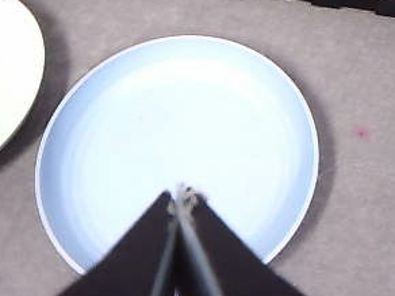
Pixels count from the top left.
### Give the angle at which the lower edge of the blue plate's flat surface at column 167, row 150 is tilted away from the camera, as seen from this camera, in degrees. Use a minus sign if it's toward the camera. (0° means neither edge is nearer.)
-25

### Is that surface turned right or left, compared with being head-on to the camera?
Left.

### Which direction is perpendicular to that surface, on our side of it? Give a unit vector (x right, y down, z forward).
[-0.17, -0.41, -0.90]

